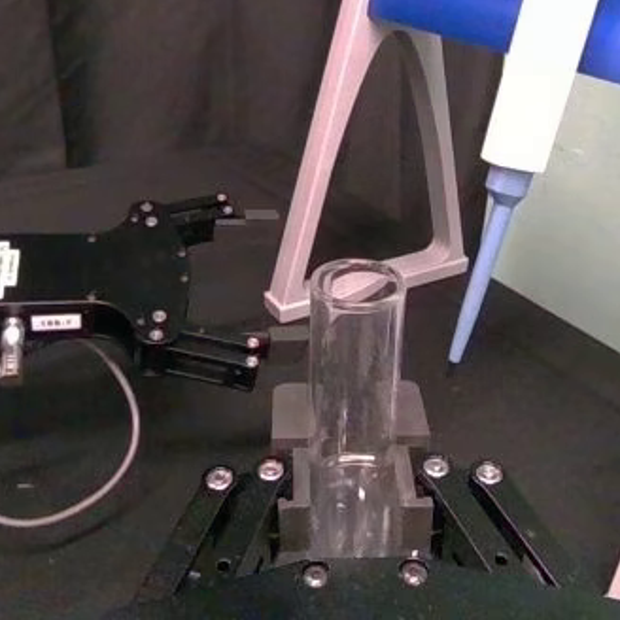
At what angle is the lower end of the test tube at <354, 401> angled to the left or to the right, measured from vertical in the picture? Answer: 1° left
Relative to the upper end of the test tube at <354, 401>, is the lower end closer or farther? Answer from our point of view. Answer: Farther
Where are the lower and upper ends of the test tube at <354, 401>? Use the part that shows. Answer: <351, 558> and <356, 259>
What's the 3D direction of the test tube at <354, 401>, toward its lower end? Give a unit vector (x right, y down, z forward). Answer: [0.00, 0.92, 0.38]
